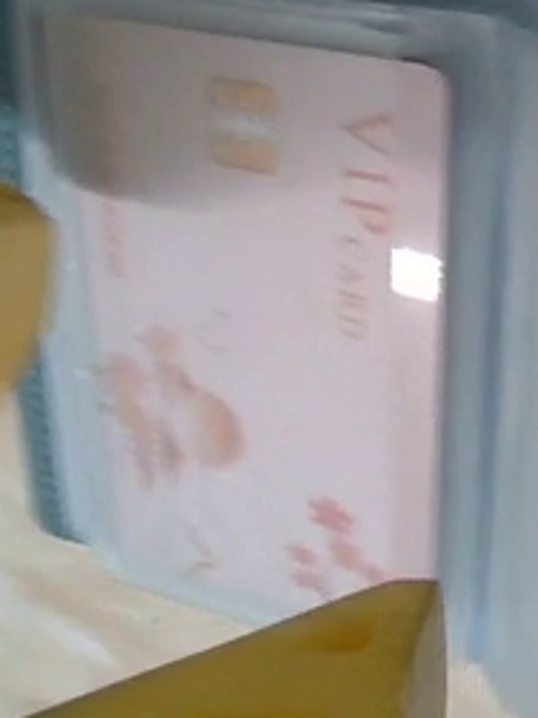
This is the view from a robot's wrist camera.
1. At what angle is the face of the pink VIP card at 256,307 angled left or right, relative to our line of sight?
34 degrees left.
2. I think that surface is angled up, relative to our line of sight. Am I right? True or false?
False.
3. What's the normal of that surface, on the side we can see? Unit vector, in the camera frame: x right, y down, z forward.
(-0.51, 0.42, -0.75)
